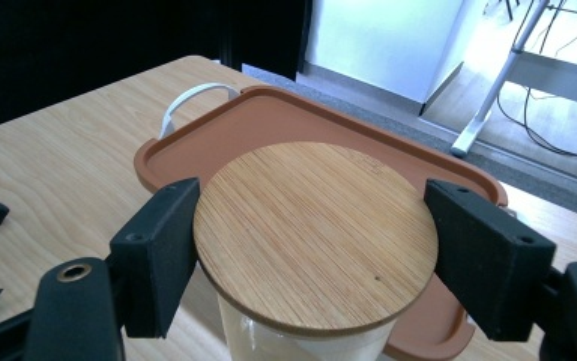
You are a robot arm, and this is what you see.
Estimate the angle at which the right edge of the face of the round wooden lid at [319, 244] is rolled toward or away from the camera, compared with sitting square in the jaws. 0°
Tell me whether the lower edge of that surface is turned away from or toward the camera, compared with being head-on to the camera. Toward the camera
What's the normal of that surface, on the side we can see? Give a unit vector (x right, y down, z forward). x=0.02, y=-0.74, z=-0.68
